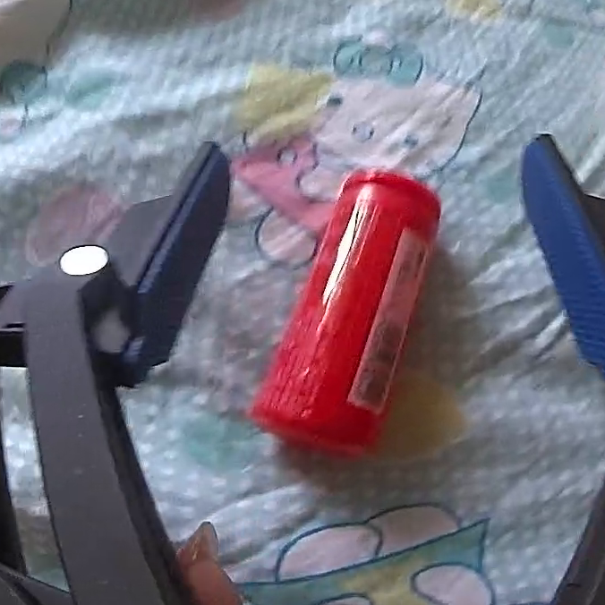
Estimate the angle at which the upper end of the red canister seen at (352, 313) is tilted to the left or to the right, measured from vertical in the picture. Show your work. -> Ends: upper (394, 171); lower (308, 451)
Result: right by 17°
